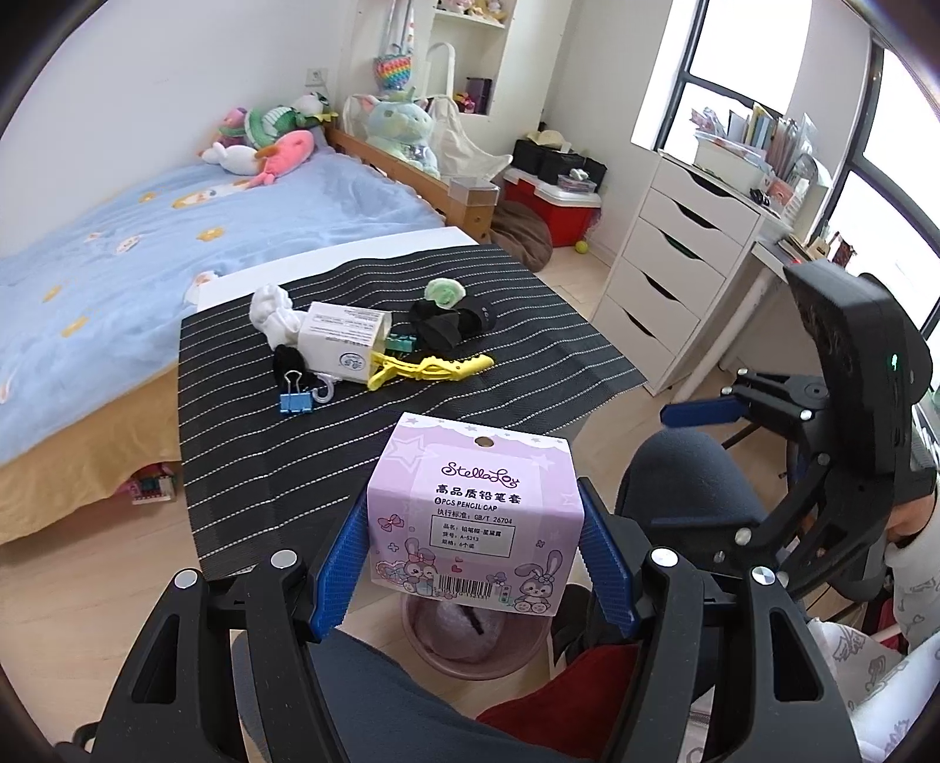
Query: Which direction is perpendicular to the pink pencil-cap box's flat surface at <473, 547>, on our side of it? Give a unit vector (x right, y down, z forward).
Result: [-0.08, 0.11, -0.99]
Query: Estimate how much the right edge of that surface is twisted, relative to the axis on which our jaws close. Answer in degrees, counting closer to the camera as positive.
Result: 5
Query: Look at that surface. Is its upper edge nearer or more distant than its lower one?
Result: Nearer.
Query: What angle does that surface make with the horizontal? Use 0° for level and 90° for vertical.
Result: 51°.
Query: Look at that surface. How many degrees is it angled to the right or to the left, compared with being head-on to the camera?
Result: To the left by 5°.
